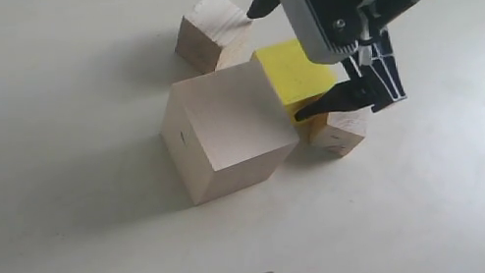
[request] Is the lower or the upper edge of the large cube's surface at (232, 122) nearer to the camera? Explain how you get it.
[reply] Normal (right, down, forward): x=0.27, y=-0.46, z=-0.85
Result: lower
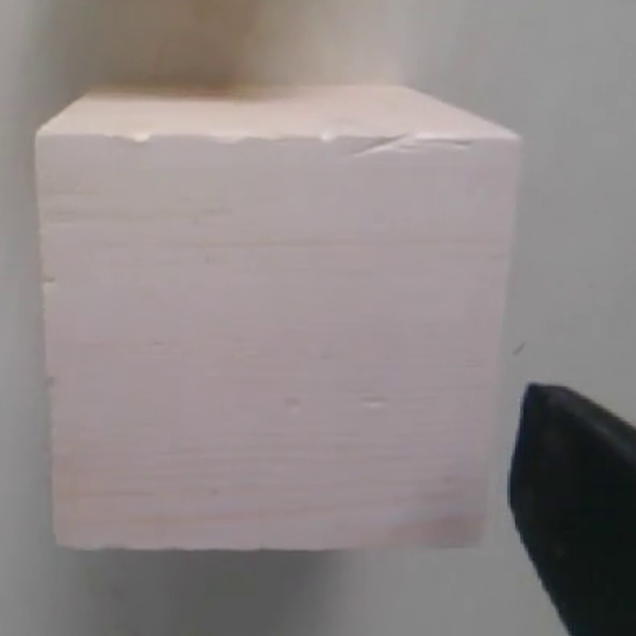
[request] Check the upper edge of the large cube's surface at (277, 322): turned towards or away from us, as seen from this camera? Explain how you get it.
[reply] Normal (right, down, forward): x=0.13, y=0.36, z=-0.92
Result: towards
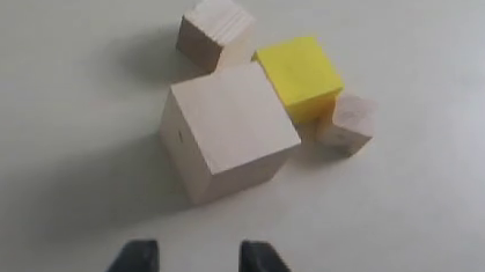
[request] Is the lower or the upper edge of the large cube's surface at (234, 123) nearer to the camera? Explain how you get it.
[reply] Normal (right, down, forward): x=0.24, y=-0.43, z=-0.87
Result: lower
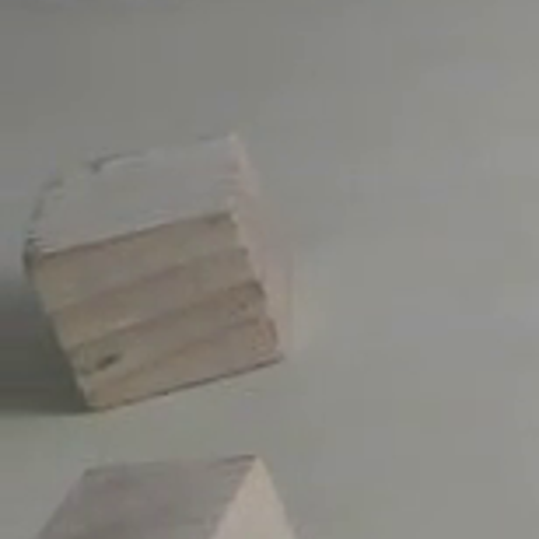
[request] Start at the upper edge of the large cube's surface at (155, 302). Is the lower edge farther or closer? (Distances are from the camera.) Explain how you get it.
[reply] Normal (right, down, forward): x=-0.02, y=0.50, z=-0.87
Result: farther
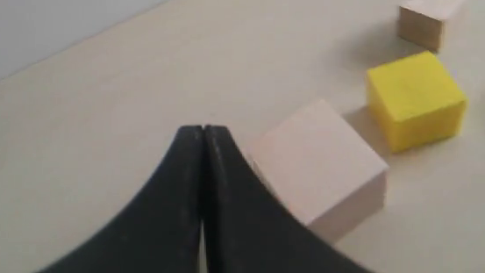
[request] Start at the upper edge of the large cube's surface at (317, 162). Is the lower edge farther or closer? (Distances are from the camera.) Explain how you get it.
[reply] Normal (right, down, forward): x=-0.22, y=-0.50, z=-0.84
Result: closer
